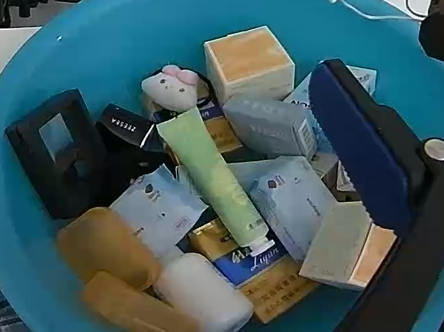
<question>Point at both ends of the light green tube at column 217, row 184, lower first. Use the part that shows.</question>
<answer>column 262, row 251 and column 173, row 115</answer>
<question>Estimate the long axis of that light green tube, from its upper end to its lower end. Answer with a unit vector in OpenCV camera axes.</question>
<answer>x=0.52, y=0.81, z=-0.27</answer>
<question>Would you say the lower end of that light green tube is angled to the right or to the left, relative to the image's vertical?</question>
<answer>to the right</answer>
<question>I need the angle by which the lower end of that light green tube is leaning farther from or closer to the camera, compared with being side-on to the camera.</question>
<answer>closer to the camera by 14°</answer>
